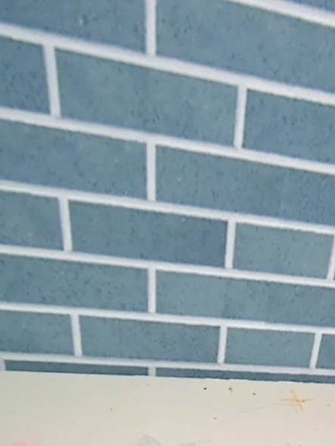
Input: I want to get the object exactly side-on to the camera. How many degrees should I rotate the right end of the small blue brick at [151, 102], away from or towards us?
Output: Turn it 1° towards us.
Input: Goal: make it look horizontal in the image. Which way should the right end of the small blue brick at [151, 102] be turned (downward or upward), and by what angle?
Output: Turn it 11° upward.
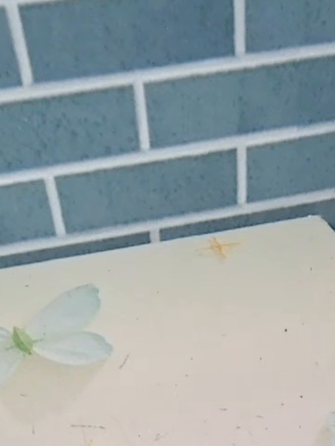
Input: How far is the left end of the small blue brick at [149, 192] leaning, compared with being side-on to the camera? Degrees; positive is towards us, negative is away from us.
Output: 7
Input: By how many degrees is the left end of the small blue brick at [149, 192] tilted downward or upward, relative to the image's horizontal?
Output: 9° downward.
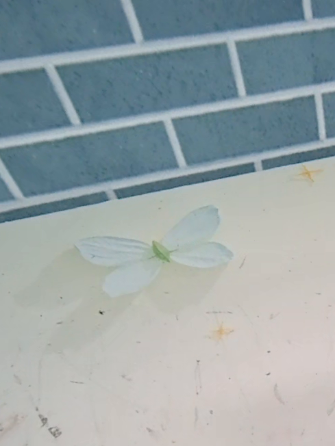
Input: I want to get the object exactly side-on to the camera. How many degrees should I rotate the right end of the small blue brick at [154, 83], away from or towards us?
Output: Turn it 2° away from us.
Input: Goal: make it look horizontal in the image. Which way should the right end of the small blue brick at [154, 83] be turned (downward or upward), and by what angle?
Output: Turn it 10° downward.
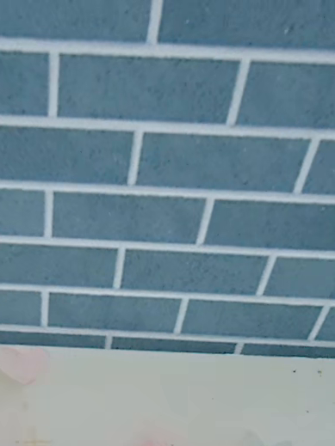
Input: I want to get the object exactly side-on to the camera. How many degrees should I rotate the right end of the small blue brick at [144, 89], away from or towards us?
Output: Turn it 6° towards us.
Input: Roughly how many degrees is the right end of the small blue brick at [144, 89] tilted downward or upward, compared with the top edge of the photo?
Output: 3° downward.
